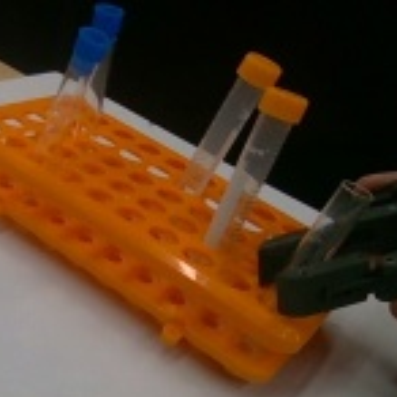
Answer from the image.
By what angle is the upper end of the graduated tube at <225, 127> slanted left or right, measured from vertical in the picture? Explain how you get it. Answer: Ends: upper <266, 58>; lower <187, 190>
Result: Right by 31 degrees.
